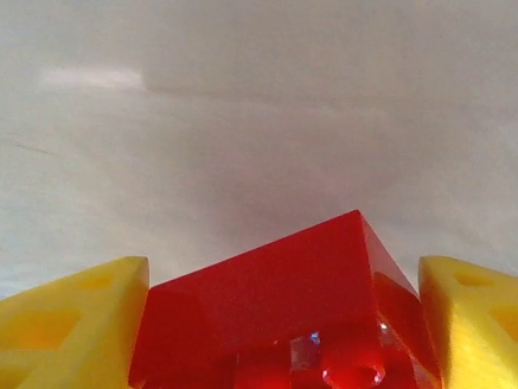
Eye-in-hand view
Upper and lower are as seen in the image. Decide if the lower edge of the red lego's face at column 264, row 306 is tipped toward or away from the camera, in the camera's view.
toward
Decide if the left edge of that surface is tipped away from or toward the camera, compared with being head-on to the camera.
away
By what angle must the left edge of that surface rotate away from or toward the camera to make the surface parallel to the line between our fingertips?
turn it 22° toward the camera
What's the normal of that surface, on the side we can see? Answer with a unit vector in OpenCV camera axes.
(-0.41, -0.72, -0.57)
